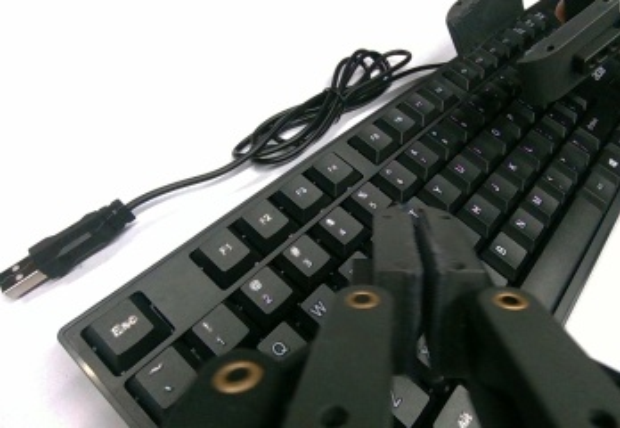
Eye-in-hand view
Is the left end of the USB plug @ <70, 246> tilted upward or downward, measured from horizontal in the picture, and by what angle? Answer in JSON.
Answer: {"direction": "down", "degrees": 34}
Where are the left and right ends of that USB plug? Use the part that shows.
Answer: <2, 291> and <126, 208>
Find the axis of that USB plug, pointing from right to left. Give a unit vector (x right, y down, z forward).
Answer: (-0.71, 0.63, -0.31)
